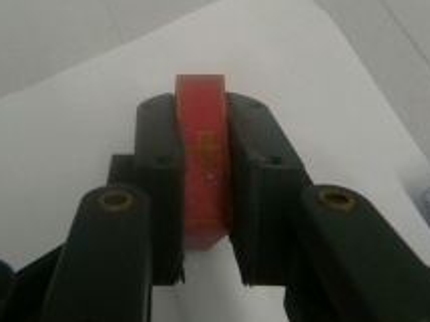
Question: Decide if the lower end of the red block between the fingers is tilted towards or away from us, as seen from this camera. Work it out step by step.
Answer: Ends: lower <211, 248>; upper <198, 74>
Axis, upper to lower (right, down, forward): (0.07, 0.93, -0.35)
Result: towards us

